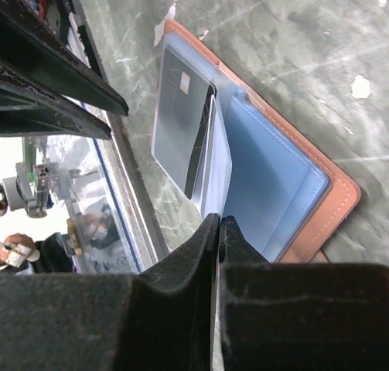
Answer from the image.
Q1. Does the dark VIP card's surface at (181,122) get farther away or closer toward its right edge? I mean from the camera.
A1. Closer

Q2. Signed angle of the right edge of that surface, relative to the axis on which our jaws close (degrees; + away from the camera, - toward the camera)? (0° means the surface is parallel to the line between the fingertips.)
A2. -51

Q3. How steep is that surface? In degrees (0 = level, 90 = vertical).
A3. 2 degrees

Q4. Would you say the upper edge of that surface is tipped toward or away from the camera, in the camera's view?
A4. Toward

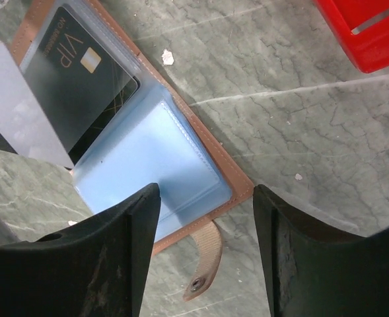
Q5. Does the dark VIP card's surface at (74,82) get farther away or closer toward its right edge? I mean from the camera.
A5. Closer

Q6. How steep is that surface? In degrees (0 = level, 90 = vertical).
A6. 1 degree

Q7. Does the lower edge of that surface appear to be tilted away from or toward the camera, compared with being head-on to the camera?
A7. Away

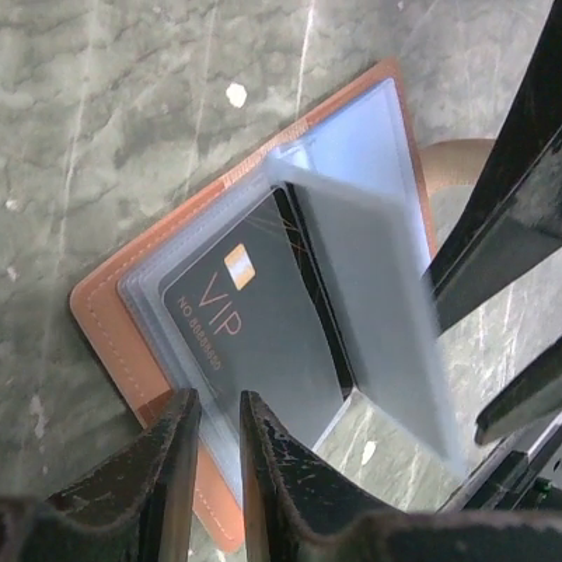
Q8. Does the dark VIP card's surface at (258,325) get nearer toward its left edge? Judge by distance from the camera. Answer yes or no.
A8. Yes

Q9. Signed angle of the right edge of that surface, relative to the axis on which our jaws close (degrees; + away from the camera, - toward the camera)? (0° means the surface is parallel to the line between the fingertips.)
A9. 42

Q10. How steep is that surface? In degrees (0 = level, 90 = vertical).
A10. 3 degrees

